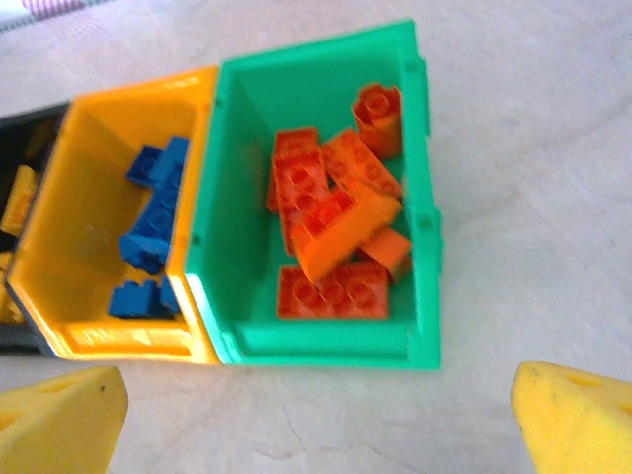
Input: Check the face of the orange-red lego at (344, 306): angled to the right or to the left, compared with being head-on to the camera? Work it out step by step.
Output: Normal (right, down, forward): x=-0.27, y=-0.28, z=-0.92
Result: left
